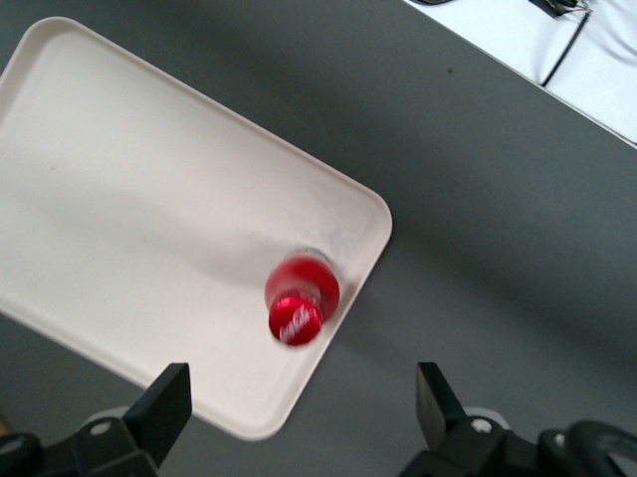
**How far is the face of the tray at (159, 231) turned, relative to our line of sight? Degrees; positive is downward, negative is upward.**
2

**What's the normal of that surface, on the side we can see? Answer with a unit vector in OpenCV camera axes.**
x=0.04, y=0.04, z=-1.00

